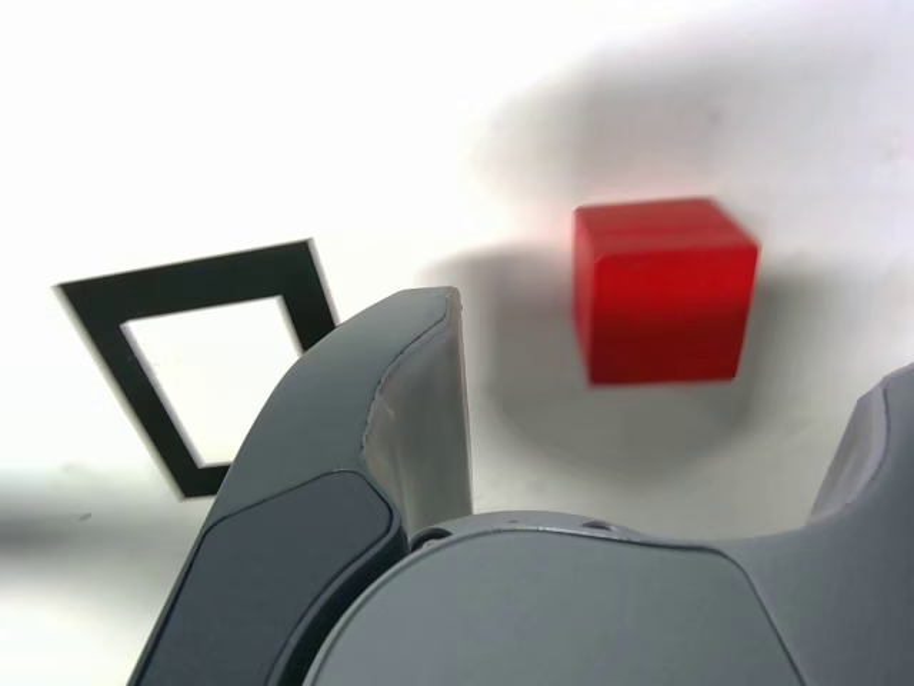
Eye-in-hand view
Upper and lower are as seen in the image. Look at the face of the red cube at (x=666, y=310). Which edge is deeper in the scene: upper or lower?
the lower edge
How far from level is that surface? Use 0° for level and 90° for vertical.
2°
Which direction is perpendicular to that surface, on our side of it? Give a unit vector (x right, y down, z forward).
(-0.04, 0.53, -0.85)
